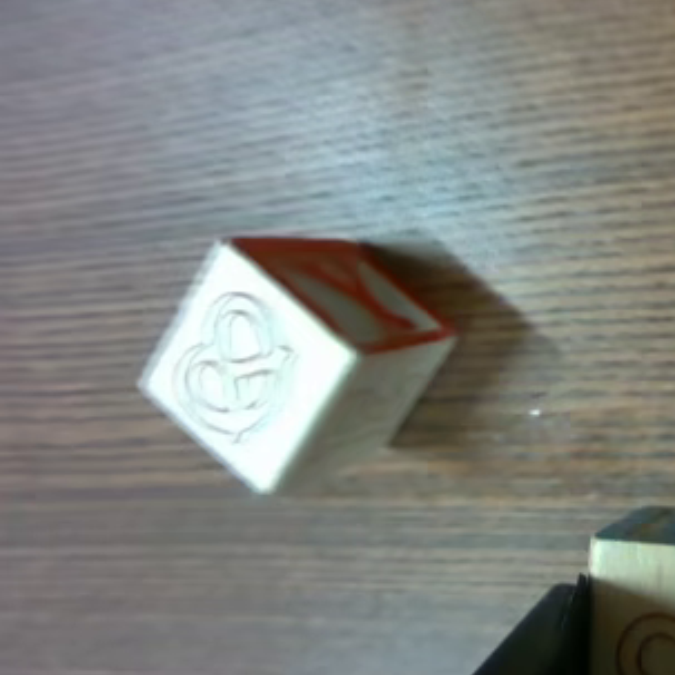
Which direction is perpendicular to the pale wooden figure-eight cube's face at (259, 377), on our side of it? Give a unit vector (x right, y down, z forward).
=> (-0.60, 0.13, -0.79)
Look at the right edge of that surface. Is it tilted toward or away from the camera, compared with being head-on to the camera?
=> toward the camera
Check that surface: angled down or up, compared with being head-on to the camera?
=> down
